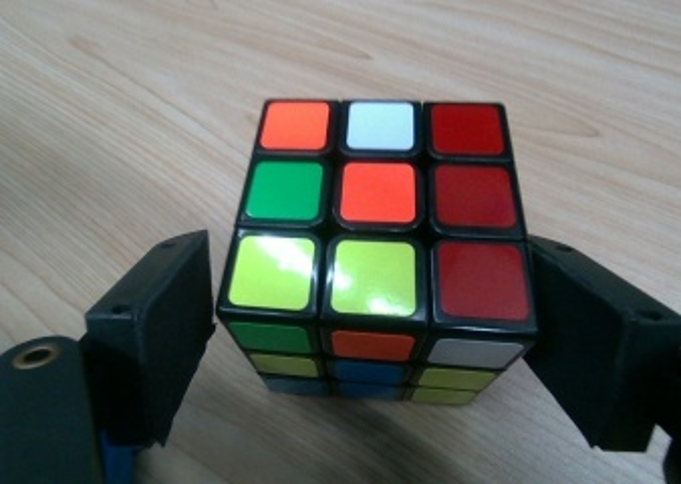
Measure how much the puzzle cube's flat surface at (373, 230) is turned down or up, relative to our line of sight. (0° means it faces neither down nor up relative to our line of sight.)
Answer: 30° up
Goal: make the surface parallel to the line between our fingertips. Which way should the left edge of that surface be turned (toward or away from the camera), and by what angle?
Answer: Turn it 4° toward the camera
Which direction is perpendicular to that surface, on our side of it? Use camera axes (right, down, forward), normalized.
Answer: (-0.01, -0.48, -0.88)
